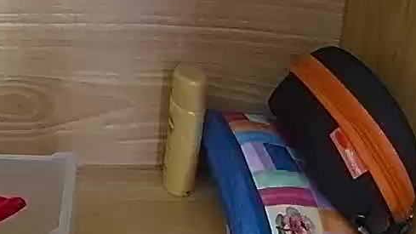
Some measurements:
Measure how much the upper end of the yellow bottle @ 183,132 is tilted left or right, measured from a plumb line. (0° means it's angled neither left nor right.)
0°
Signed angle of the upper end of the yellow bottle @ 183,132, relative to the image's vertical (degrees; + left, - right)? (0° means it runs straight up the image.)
-6
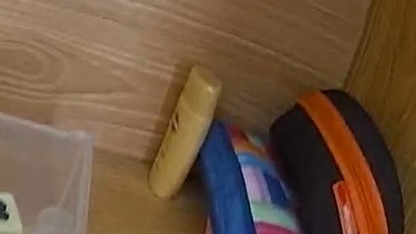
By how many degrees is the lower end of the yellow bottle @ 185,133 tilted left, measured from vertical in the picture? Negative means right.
22
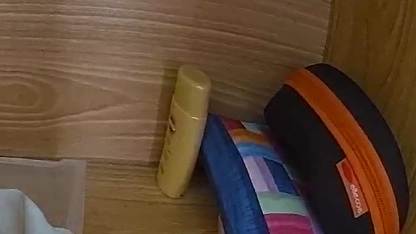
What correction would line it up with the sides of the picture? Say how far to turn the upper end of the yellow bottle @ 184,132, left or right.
Turn it 13° left
